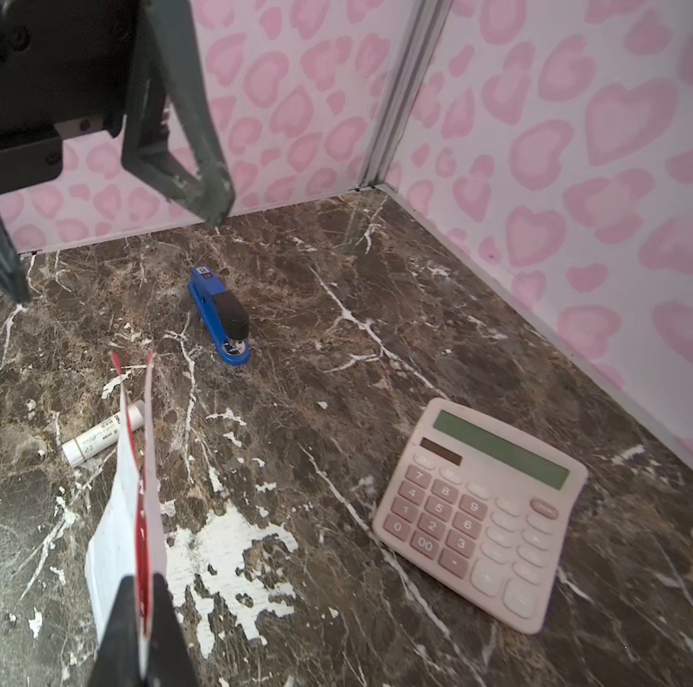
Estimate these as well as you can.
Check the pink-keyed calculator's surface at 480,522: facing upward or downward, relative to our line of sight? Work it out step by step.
Normal (right, down, forward): [0.22, -0.57, -0.79]
Result: Up.
